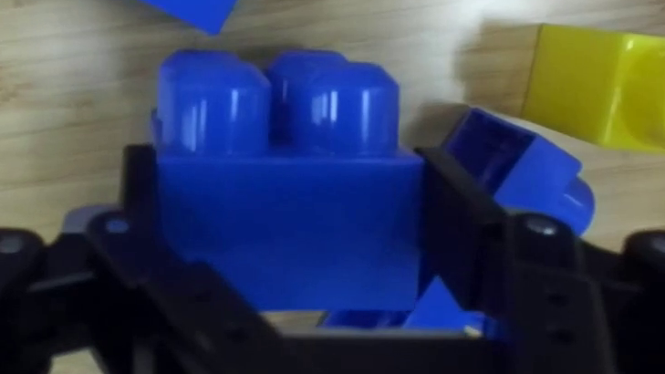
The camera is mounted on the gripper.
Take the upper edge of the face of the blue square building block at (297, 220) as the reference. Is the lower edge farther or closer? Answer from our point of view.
Farther.
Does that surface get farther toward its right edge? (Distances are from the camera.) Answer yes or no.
Yes.
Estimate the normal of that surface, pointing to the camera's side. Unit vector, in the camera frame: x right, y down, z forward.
x=0.30, y=0.28, z=-0.91
